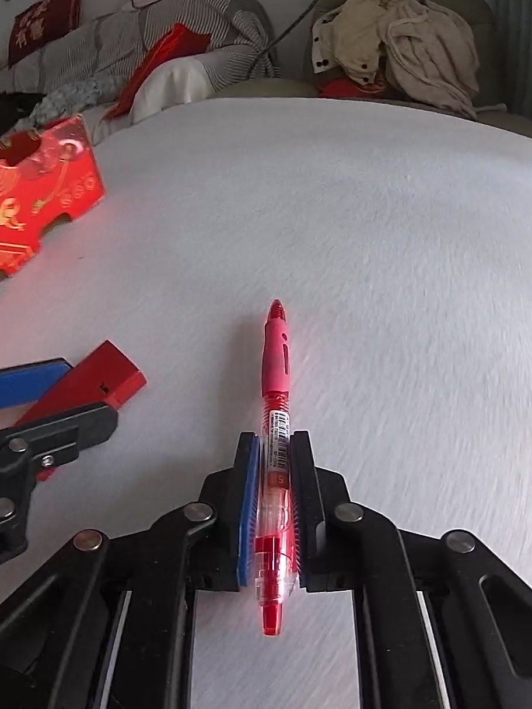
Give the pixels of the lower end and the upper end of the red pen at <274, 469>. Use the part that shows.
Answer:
<272, 635> and <275, 299>
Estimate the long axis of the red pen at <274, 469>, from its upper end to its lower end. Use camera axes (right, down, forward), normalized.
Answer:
[-0.02, 0.72, -0.70]
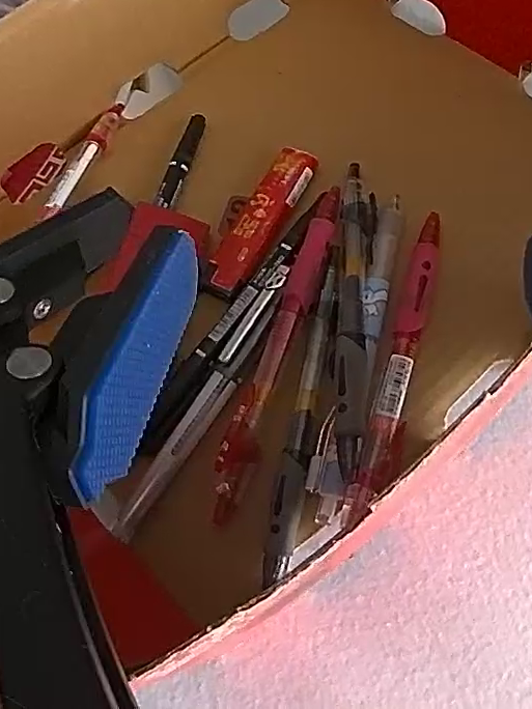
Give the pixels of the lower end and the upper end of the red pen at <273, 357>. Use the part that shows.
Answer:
<209, 522> and <336, 189>
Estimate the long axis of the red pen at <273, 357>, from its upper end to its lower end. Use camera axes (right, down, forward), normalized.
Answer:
[-0.35, 0.93, -0.14]
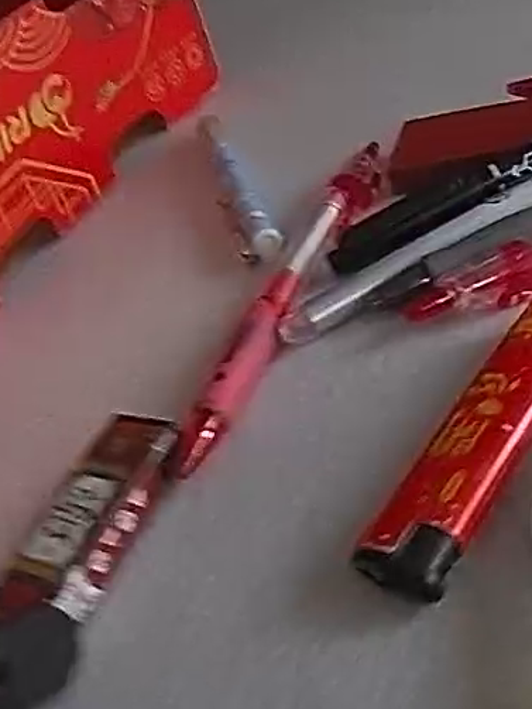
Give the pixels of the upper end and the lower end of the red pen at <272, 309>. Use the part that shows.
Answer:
<379, 146> and <176, 480>
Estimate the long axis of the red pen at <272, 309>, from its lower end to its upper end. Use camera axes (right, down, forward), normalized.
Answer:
[0.38, -0.66, 0.65]
